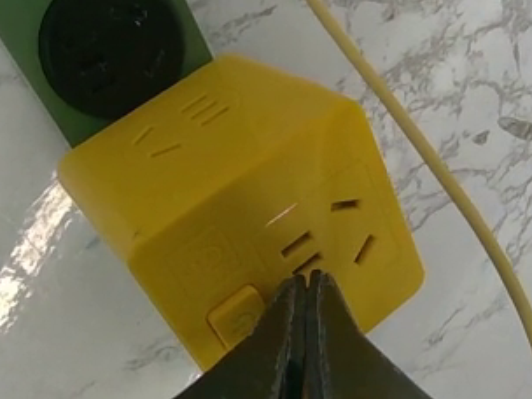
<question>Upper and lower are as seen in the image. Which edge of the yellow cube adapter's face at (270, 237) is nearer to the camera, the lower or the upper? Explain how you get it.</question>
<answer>Normal (right, down, forward): x=0.47, y=0.29, z=-0.83
Result: The upper edge.</answer>
